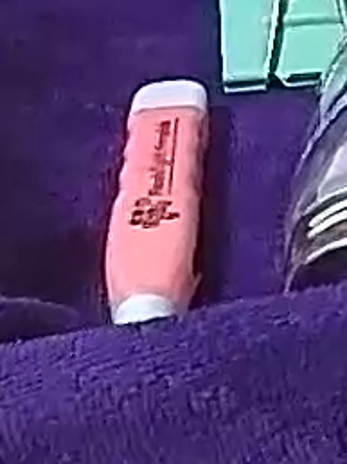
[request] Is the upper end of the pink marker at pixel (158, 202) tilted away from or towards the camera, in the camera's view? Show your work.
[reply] Ends: upper (174, 80); lower (146, 324)
Axis, lower to upper (right, down, forward): [0.04, -0.60, 0.80]
Result: Away
